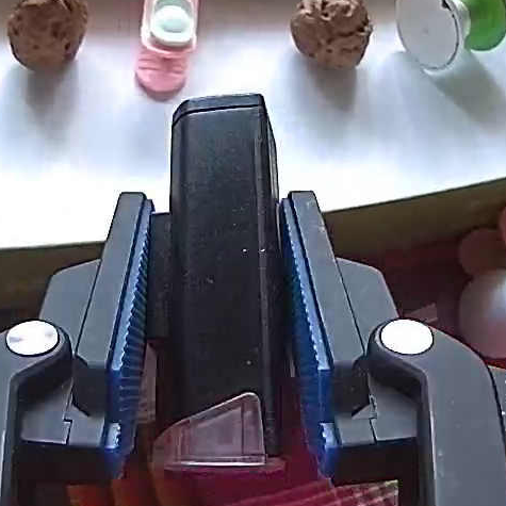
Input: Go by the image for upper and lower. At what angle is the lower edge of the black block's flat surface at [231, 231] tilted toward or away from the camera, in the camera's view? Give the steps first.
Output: Normal (right, down, forward): x=-0.02, y=-0.31, z=-0.95
Result: Toward by 20 degrees.
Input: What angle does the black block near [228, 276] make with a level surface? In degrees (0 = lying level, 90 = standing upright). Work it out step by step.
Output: Ends: upper [227, 95]; lower [228, 456]
Axis, lower to upper (right, down, forward): x=-0.02, y=-0.96, z=0.28
Up: x=0.19, y=-0.43, z=-0.88
Result: 9 degrees.
